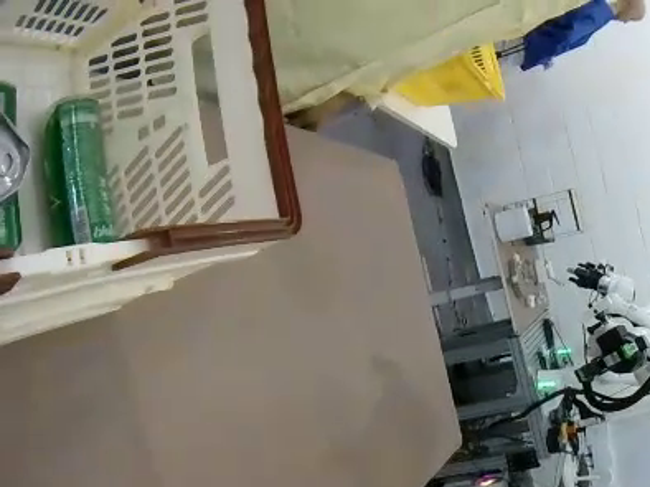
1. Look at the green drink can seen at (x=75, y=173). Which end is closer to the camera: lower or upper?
lower
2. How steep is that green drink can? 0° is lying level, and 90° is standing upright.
2°
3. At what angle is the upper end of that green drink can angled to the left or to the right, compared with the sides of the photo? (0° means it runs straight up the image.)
4° left
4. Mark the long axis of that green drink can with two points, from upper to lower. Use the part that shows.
(x=72, y=97) and (x=83, y=249)
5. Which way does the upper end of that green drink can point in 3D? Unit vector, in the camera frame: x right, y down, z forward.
x=-0.19, y=-0.97, z=0.12
